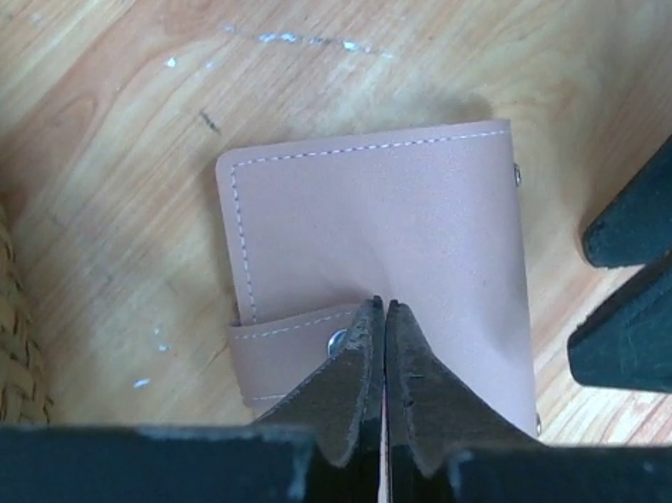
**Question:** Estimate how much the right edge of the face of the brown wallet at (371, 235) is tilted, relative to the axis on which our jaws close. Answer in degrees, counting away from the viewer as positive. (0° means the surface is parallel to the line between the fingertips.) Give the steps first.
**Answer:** Normal (right, down, forward): x=0.10, y=0.18, z=-0.98
Line between the fingertips: x=1.00, y=0.01, z=-0.08
Result: 10

